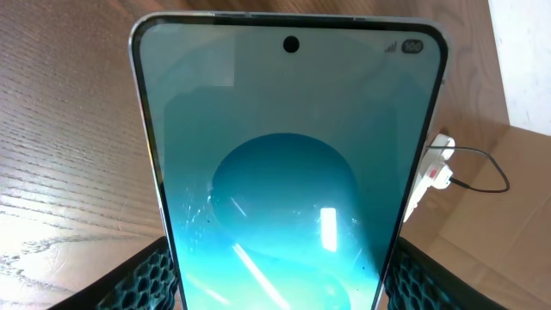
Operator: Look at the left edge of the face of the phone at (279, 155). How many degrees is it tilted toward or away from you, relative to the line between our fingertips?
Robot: 0°.
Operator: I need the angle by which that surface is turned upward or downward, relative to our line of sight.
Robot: Down by 24°.
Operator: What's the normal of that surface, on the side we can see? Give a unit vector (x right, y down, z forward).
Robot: (-0.02, 0.40, -0.92)
